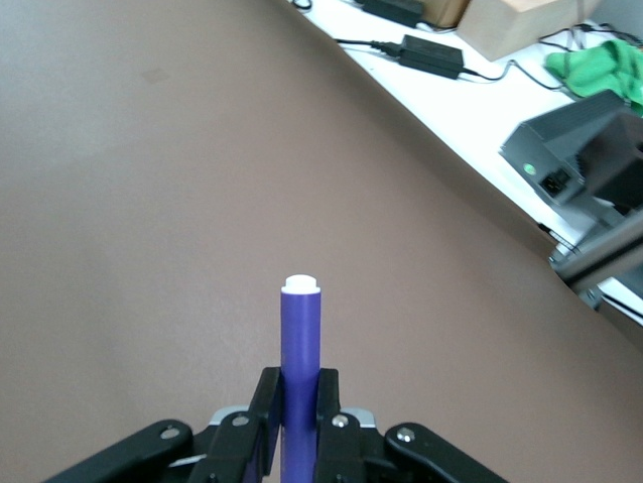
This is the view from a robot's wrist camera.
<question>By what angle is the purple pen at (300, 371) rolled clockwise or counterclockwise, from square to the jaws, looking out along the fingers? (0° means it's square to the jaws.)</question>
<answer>2° CW.</answer>
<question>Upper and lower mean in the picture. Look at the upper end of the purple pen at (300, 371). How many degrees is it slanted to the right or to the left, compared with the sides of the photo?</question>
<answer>1° right.</answer>
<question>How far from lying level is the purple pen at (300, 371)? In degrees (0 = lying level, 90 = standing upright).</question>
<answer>35°.</answer>
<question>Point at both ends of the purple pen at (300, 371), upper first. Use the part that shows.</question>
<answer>(302, 275) and (298, 482)</answer>
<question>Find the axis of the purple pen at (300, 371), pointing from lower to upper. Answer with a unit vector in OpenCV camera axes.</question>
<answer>[0.02, -1.00, -0.06]</answer>
